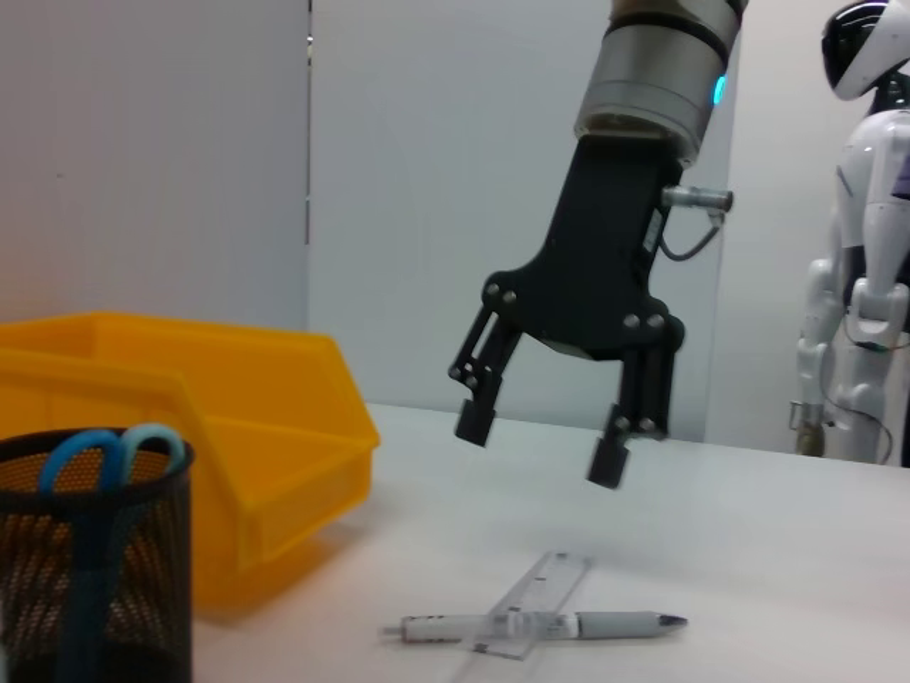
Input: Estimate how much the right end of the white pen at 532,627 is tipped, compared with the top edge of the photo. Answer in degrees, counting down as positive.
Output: -1
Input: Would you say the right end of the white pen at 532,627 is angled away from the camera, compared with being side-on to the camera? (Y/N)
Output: Y
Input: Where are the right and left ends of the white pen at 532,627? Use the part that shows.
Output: 687,624 and 383,630
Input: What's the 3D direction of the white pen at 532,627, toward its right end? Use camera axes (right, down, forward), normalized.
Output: [0.99, 0.02, 0.13]
